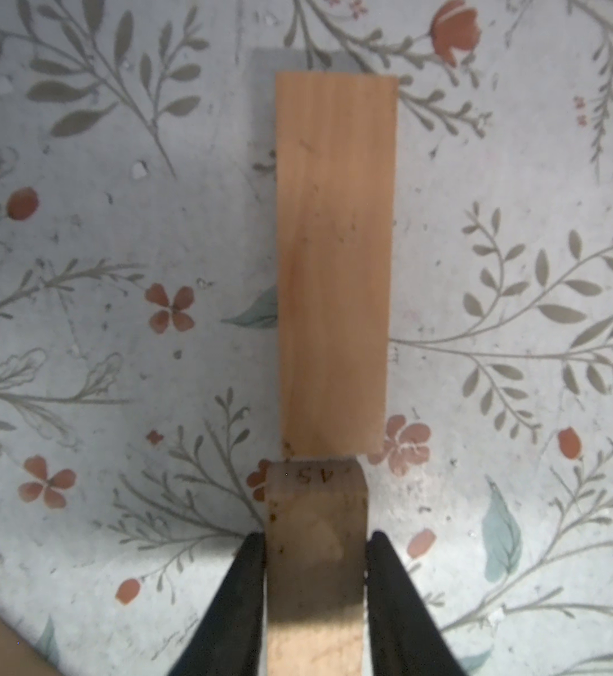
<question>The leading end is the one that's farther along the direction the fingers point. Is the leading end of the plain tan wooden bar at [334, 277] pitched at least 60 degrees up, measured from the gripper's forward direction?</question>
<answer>yes</answer>
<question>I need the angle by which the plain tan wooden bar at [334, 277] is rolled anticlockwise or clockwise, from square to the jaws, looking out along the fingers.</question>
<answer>clockwise by 1 degree</answer>
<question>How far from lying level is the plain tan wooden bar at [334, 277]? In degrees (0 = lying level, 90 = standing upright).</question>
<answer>0 degrees</answer>
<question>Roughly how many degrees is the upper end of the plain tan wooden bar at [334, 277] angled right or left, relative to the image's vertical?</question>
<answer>right by 1 degree</answer>
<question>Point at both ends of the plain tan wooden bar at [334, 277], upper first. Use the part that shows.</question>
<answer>[339, 71] and [330, 458]</answer>
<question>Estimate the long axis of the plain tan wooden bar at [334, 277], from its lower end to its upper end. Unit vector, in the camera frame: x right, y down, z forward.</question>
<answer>x=0.01, y=-0.98, z=-0.19</answer>
